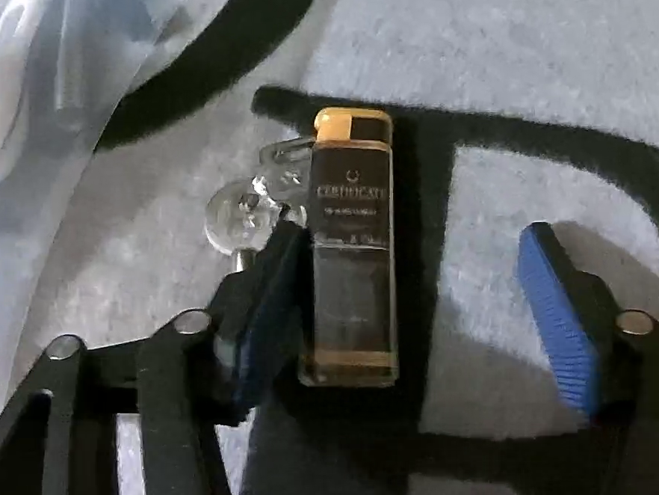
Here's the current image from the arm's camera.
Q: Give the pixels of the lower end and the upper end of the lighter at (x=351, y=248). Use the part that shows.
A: (x=350, y=386) and (x=356, y=108)
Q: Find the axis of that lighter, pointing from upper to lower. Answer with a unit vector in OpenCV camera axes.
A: [-0.05, 0.95, -0.32]
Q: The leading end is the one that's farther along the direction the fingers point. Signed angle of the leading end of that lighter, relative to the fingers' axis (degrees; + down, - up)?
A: -41
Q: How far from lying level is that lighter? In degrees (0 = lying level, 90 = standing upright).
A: 1 deg.
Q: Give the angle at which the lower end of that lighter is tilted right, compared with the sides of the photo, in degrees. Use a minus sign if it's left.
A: -1
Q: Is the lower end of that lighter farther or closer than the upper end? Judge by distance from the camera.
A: Closer.
